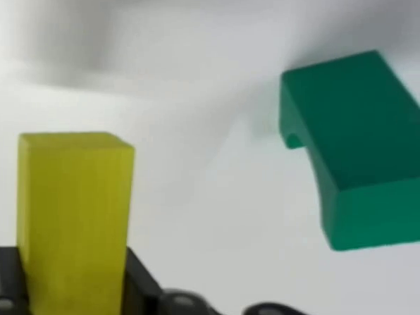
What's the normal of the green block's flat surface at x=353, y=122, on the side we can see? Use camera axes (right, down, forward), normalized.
(-0.06, -0.71, -0.70)

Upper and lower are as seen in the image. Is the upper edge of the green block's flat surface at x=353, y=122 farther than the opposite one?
Yes

